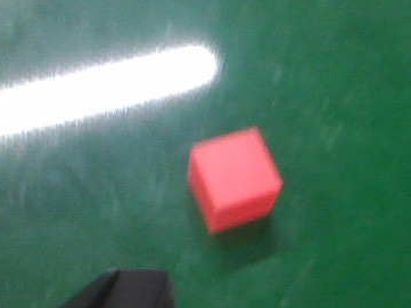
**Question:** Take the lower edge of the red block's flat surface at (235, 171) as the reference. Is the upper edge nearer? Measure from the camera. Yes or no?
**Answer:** No.

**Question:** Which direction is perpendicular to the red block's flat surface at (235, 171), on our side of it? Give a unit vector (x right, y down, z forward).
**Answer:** [0.05, -0.41, -0.91]

